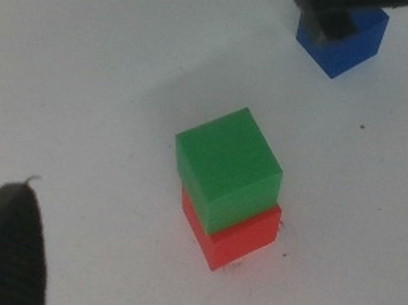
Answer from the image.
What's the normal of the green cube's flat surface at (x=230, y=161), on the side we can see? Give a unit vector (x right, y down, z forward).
(-0.01, -0.42, -0.91)
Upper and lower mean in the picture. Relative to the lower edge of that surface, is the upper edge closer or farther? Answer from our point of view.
farther
